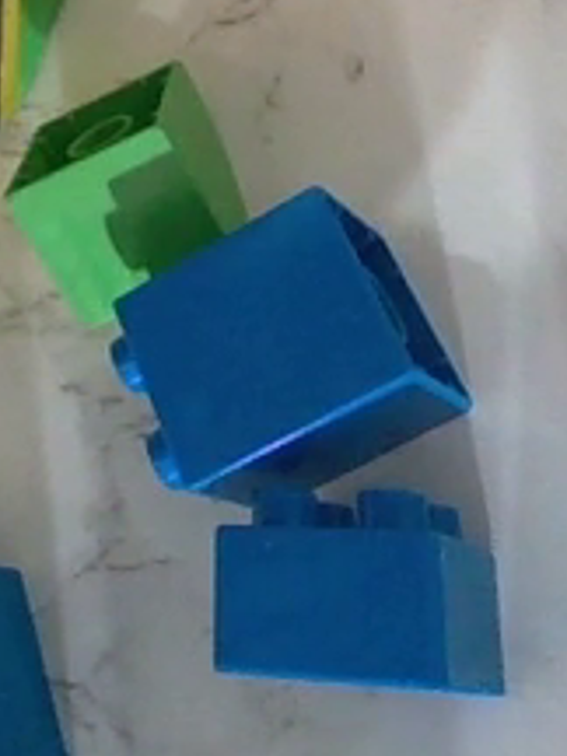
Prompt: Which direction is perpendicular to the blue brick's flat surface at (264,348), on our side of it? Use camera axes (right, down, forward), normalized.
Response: [-0.35, -0.16, -0.92]

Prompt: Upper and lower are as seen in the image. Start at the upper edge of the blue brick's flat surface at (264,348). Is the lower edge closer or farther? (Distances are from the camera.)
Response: Closer.

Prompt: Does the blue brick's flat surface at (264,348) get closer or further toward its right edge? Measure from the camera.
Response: Closer.

